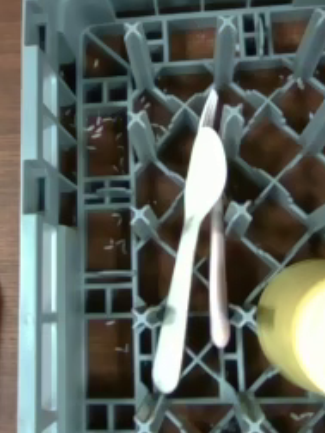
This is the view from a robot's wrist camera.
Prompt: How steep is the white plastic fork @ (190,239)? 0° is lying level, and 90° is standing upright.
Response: 12 degrees.

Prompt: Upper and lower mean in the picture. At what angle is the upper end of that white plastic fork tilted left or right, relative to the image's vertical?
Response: Right by 12 degrees.

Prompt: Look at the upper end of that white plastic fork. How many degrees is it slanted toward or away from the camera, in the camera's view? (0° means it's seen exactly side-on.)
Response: Toward the camera by 6 degrees.

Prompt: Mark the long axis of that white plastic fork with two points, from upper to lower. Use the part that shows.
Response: (220,92) and (159,391)

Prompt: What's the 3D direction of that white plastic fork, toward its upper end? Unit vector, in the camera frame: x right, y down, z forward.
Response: x=0.20, y=-0.98, z=-0.07

